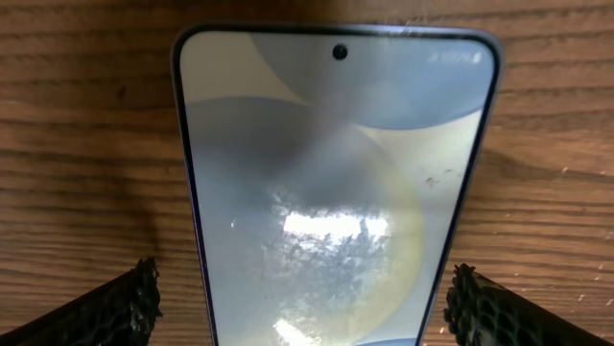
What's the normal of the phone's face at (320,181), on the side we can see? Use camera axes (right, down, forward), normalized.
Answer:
x=0.01, y=0.43, z=-0.90
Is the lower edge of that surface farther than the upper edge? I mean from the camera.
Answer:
yep
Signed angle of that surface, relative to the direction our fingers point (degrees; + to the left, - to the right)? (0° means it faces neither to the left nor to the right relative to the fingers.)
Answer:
-1
